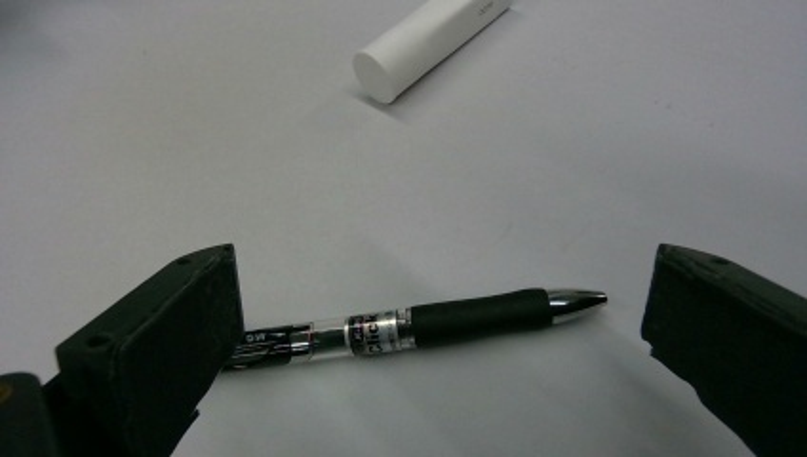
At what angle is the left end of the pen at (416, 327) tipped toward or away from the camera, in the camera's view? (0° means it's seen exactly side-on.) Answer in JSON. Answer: {"direction": "away", "degrees": 7}
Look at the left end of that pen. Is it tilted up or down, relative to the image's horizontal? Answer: Down
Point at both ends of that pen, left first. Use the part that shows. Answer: (225, 357) and (606, 297)
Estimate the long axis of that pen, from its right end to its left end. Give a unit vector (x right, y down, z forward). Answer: x=-0.98, y=0.18, z=0.09
